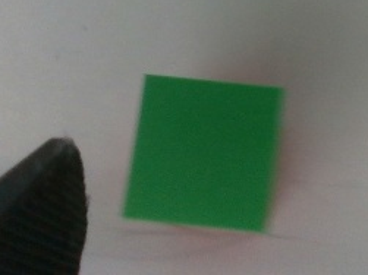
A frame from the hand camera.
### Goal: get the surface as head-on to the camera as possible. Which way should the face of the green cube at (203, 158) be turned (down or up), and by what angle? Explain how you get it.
Normal (right, down, forward): (0.00, -0.13, -0.99)
Result: turn it 6° down

